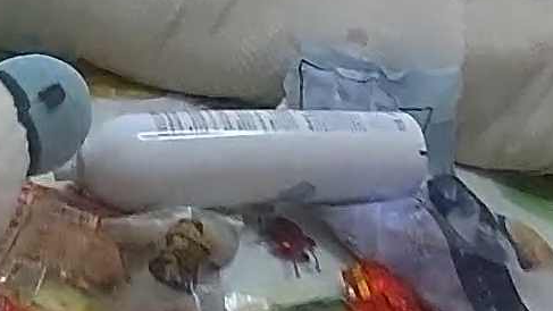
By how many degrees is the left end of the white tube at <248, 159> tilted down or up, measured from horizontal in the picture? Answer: down by 2 deg
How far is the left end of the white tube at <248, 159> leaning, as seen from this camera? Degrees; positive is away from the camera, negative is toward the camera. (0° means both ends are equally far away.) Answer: -20
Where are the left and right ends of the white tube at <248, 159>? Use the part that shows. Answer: <71, 167> and <426, 157>
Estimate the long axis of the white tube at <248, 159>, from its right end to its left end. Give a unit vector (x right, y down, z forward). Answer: [-0.93, 0.02, -0.36]
